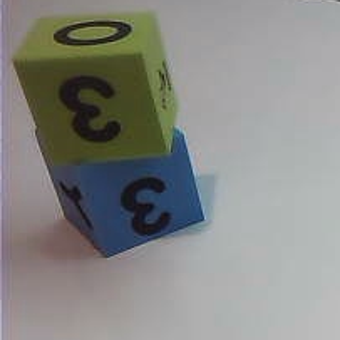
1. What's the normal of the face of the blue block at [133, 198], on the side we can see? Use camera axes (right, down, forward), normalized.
(0.35, 0.36, -0.86)
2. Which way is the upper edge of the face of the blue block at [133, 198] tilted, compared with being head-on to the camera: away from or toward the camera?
toward
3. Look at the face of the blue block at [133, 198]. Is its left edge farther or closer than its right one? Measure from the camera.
closer
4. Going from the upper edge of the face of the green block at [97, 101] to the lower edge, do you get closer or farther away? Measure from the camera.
farther away
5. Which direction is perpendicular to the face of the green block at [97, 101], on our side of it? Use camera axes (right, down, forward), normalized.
(0.01, 0.51, -0.86)
